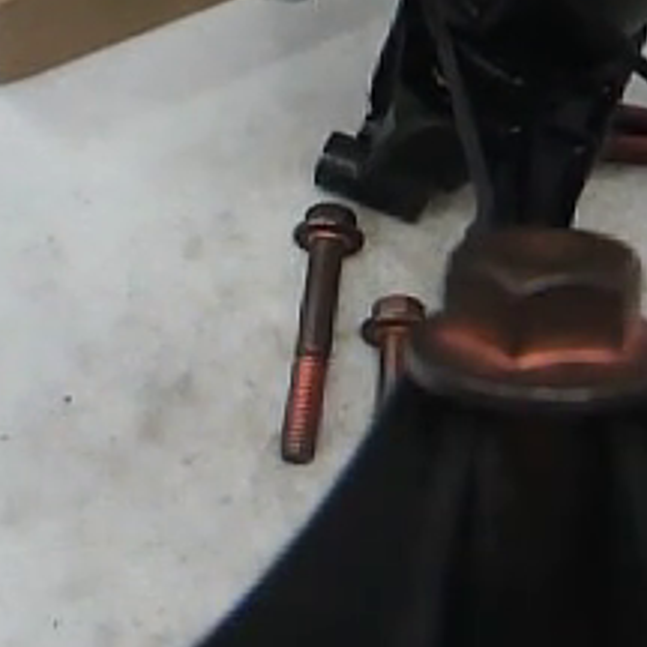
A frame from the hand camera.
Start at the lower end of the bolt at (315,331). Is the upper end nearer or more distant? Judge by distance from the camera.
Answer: More distant.
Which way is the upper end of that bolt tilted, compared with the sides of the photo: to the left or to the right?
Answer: To the right.
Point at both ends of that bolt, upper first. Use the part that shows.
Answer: (333,204) and (296,463)
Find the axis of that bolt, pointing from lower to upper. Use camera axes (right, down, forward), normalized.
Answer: (0.11, -0.89, 0.44)
